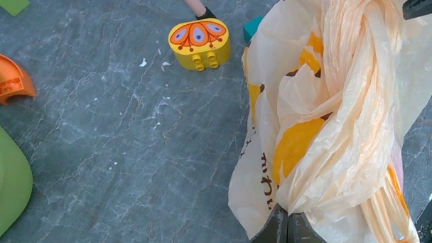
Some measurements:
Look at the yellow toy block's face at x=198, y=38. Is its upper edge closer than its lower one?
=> no
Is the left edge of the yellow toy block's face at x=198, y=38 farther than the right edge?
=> yes
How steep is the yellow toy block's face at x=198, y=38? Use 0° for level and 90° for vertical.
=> 2°
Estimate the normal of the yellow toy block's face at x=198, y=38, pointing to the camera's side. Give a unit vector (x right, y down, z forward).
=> [-0.15, -0.32, -0.93]
